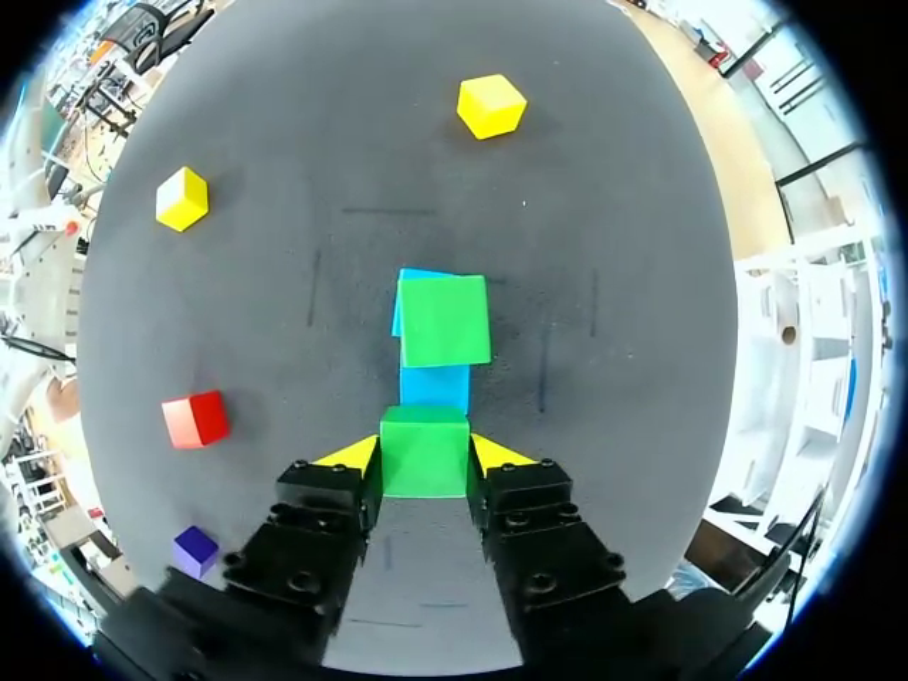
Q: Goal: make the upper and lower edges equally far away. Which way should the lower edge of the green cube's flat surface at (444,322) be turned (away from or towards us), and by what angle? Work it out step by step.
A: Normal (right, down, forward): x=0.09, y=0.00, z=-1.00
Result: turn it 3° away from us
